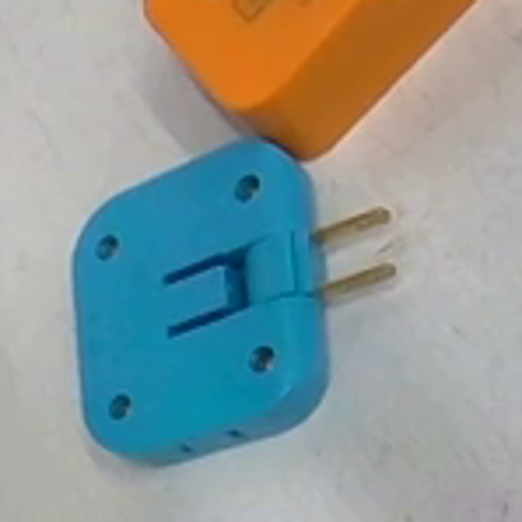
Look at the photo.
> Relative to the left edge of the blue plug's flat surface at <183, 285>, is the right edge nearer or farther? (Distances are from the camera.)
nearer
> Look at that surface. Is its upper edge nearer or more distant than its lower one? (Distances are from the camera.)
more distant
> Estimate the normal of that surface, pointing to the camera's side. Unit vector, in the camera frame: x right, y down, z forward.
x=-0.43, y=-0.31, z=-0.85
